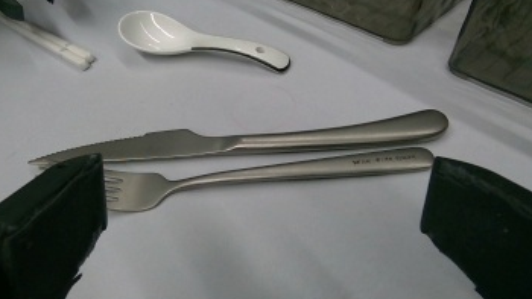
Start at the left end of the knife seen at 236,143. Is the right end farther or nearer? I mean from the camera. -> Nearer
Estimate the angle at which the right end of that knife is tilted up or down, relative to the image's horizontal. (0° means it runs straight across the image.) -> 3 degrees up
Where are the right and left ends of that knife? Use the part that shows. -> 448,133 and 29,153
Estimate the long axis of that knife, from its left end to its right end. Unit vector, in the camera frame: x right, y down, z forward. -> [1.00, -0.05, -0.07]
